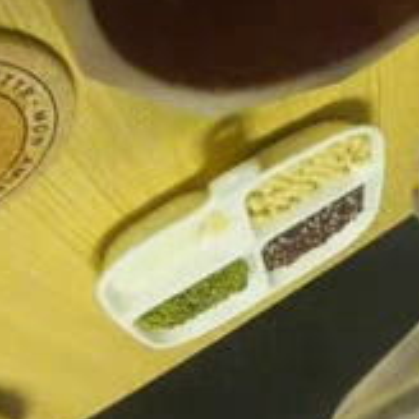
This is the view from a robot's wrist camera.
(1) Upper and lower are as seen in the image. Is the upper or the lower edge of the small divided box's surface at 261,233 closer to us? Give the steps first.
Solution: Normal (right, down, forward): (0.55, 0.67, -0.50)
Result: Upper.
